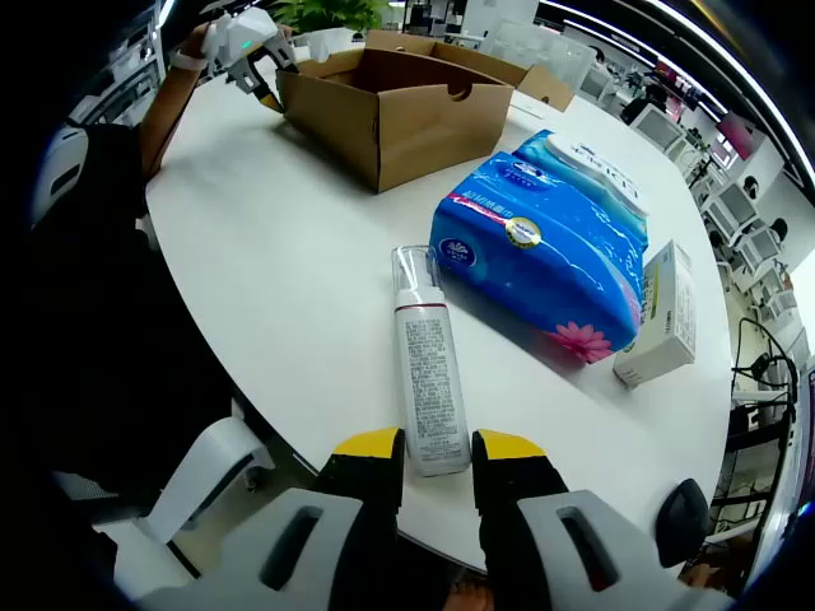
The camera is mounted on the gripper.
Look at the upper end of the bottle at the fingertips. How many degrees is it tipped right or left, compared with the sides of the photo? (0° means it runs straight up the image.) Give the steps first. Ends: upper (412, 245); lower (445, 474)
Result: 8° left
